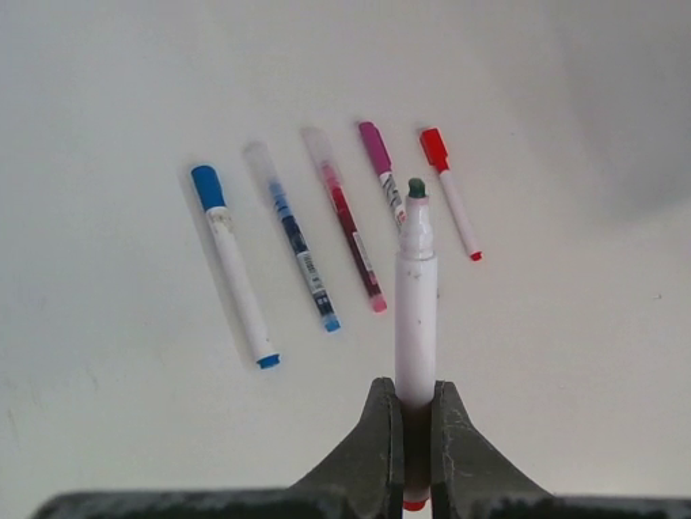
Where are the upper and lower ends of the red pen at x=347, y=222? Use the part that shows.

x=310, y=126 and x=381, y=312

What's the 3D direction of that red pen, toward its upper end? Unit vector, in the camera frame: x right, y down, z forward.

[-0.33, -0.89, 0.32]

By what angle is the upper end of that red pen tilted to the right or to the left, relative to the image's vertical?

21 degrees to the left

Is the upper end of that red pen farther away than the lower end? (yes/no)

yes

